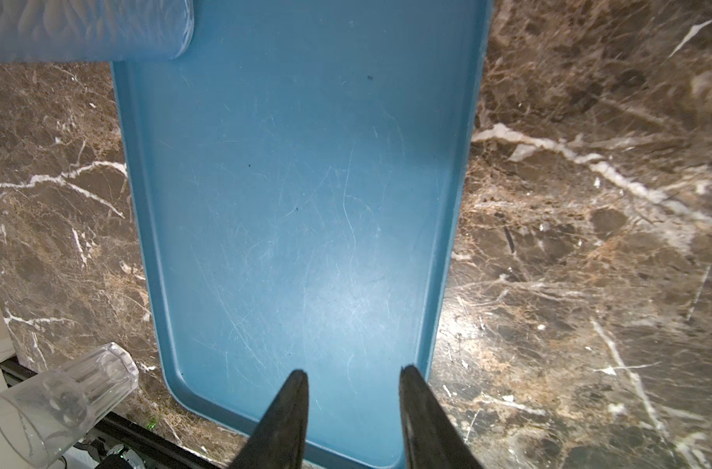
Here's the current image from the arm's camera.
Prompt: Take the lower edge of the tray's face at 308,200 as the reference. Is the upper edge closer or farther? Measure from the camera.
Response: closer

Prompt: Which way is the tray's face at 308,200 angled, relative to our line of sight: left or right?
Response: left

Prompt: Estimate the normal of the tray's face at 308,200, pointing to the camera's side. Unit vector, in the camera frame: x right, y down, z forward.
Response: (-0.29, 0.27, -0.92)

